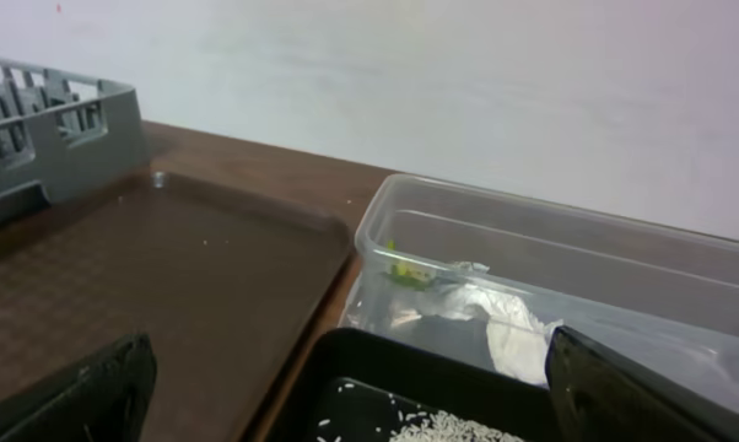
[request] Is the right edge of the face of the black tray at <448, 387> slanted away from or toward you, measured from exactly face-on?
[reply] Toward.
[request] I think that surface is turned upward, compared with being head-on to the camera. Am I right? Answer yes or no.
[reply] No.
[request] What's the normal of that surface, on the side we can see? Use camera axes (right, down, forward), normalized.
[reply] (-0.27, 0.31, -0.91)
